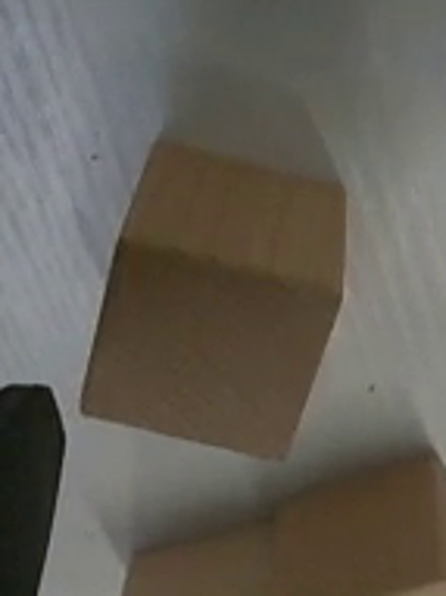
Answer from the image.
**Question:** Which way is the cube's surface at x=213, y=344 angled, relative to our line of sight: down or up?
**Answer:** down

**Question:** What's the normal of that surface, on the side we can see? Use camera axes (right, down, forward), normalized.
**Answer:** x=-0.09, y=0.51, z=-0.86

